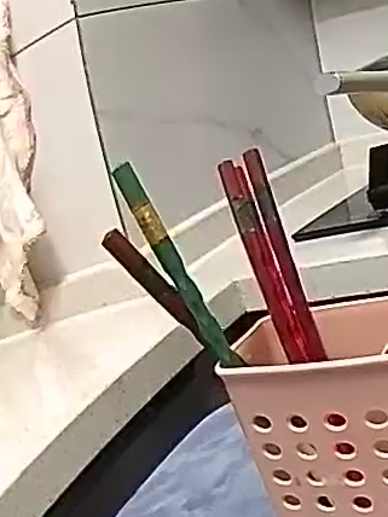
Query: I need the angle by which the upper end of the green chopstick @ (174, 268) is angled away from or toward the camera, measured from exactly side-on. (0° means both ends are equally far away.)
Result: Toward by 3 degrees.
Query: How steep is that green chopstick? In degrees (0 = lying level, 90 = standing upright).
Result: 75 degrees.
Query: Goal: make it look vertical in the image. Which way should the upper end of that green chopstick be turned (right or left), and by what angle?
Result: Turn it right by 29 degrees.
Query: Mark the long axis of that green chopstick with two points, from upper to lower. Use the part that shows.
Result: (119, 164) and (234, 370)
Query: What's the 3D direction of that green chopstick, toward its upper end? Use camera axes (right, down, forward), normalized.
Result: [-0.52, -0.85, -0.05]
